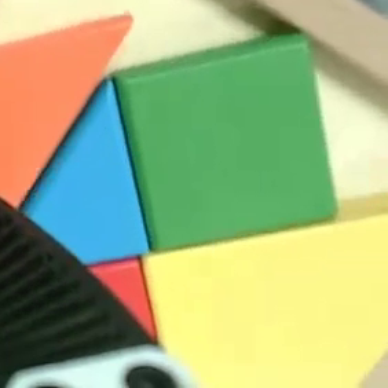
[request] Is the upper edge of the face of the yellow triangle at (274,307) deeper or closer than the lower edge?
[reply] closer
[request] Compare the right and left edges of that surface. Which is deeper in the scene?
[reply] the right edge
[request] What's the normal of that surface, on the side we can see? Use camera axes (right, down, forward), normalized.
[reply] x=0.28, y=0.35, z=-0.89
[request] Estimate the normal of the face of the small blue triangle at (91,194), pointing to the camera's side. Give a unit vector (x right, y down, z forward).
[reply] x=0.25, y=0.32, z=-0.92
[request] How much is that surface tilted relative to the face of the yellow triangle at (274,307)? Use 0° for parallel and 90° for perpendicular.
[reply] 3°
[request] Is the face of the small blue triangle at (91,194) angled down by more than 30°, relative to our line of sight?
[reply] no
